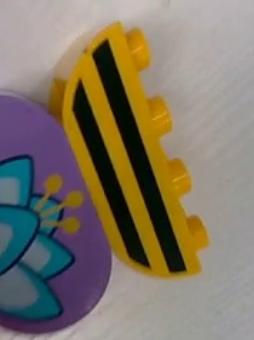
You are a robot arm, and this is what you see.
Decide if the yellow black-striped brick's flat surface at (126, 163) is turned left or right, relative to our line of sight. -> Right.
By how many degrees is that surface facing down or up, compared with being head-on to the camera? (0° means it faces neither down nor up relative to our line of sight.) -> 9 deg down.
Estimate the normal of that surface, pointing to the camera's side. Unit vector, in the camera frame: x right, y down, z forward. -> [0.24, 0.16, -0.96]
